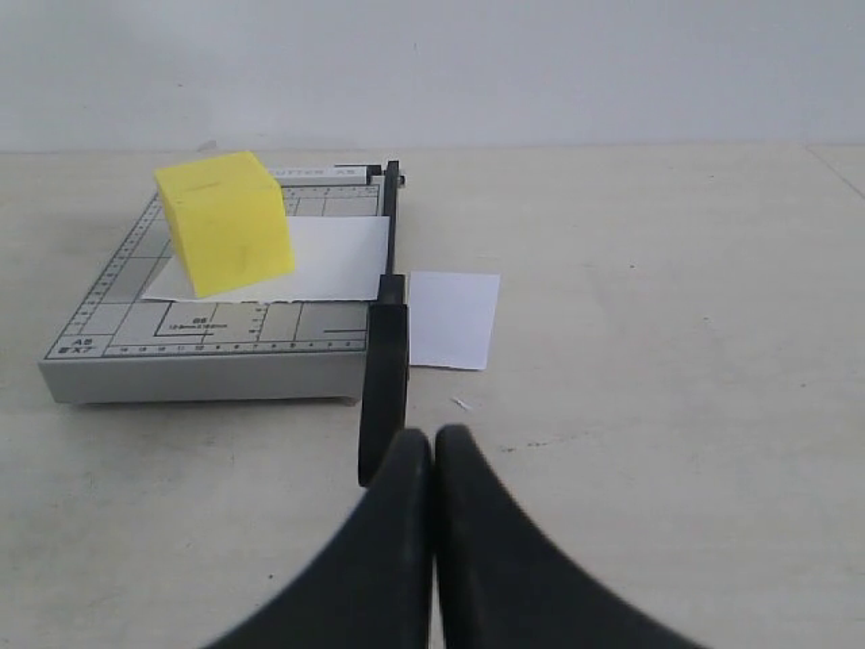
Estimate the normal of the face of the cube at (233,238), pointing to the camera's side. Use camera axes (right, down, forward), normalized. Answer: [0.52, 0.47, -0.71]
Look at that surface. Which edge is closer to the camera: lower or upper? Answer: Upper.
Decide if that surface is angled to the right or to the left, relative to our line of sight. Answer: Right.
